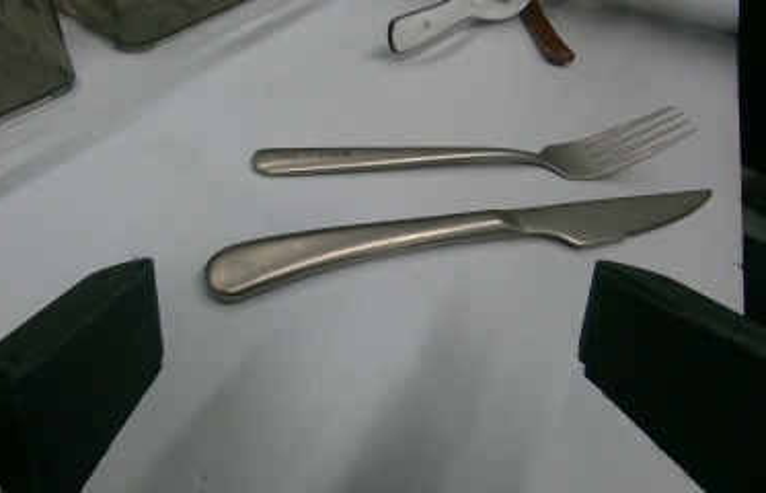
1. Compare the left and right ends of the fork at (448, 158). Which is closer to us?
left
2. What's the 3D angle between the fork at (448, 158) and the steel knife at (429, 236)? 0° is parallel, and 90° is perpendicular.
4 degrees
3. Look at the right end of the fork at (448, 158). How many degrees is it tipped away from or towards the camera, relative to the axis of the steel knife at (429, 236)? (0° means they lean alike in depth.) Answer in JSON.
{"direction": "towards", "degrees": 3}
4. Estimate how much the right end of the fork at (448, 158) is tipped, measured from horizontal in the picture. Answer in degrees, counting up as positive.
1
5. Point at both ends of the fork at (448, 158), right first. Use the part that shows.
(692, 156) and (253, 160)
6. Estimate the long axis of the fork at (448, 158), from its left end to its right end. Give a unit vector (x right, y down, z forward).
x=0.93, y=-0.06, z=0.35
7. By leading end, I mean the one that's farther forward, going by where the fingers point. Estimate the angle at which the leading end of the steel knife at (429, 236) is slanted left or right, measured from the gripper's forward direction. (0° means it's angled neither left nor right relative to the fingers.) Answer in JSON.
{"direction": "right", "degrees": 72}
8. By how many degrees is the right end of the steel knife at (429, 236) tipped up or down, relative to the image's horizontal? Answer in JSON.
{"direction": "up", "degrees": 7}
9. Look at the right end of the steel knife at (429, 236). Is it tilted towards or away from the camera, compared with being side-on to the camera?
away
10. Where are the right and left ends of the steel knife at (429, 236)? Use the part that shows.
(711, 203) and (203, 263)
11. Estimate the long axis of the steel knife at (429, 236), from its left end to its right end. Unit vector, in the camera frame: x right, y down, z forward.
x=0.91, y=-0.11, z=0.40
